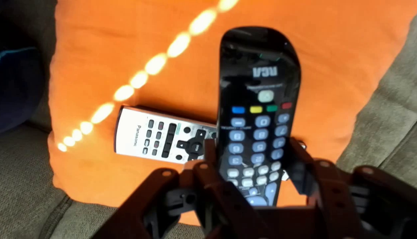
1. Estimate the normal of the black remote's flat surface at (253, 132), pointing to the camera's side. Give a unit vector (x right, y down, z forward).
(0.12, 0.41, -0.90)
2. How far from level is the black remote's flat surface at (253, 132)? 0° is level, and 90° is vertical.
9°
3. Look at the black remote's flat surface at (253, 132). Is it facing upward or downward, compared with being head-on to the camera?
down
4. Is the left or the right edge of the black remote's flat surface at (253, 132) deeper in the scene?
right
